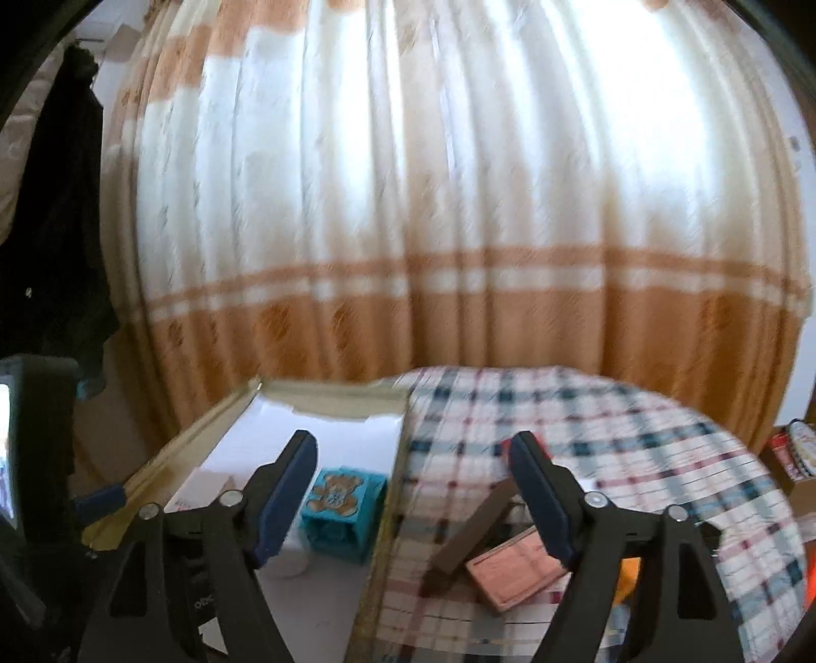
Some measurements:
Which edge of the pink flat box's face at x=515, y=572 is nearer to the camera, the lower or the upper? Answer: Lower.
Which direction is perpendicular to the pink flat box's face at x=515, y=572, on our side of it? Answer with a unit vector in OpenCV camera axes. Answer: (-0.07, -0.94, -0.34)
